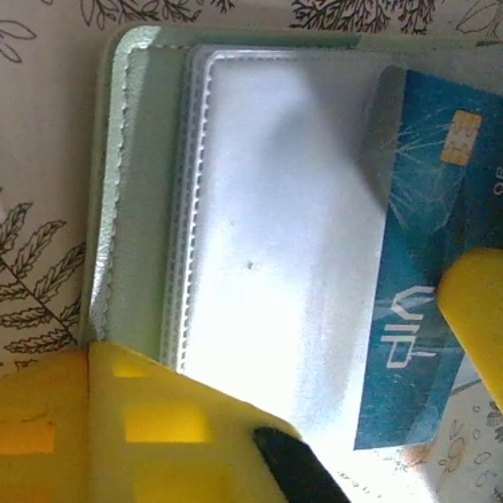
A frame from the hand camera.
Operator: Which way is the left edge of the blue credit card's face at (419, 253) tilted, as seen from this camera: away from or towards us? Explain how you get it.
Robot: Normal (right, down, forward): [0.55, 0.36, -0.75]
Result: towards us
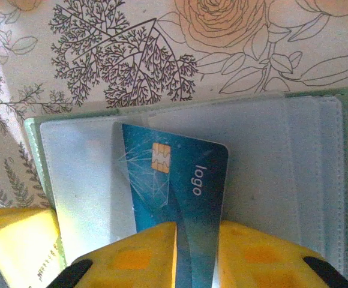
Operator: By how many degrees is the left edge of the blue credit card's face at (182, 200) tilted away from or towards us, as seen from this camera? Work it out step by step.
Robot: Normal (right, down, forward): [-0.49, 0.19, -0.85]
Result: away from us by 30°
